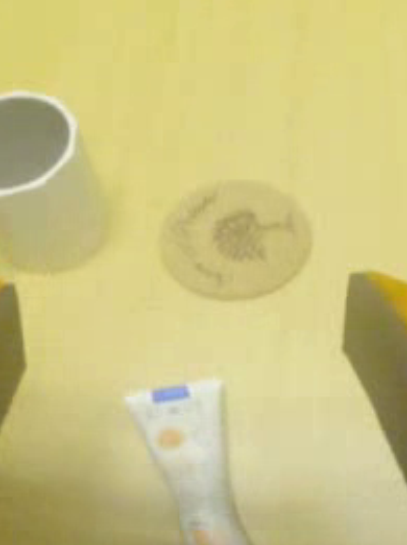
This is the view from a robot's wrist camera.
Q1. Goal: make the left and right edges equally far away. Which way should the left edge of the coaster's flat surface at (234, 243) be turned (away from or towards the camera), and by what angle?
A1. Turn it towards the camera by 3 degrees

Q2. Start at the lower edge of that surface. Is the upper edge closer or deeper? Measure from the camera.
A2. Deeper

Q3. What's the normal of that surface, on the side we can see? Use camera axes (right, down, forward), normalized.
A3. (-0.08, -0.41, -0.91)

